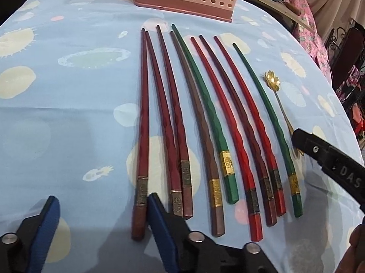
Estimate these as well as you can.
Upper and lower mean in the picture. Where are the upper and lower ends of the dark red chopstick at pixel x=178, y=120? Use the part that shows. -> x=157, y=25 and x=187, y=218
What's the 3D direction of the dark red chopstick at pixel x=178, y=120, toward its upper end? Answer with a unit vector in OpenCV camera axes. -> [-0.12, -0.85, 0.52]
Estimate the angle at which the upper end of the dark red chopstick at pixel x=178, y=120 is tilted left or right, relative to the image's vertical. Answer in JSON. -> {"direction": "left", "degrees": 9}
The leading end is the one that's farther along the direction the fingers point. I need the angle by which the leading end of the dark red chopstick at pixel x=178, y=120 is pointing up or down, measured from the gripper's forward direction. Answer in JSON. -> {"direction": "up", "degrees": 46}
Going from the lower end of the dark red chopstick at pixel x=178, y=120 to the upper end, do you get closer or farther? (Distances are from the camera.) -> Farther
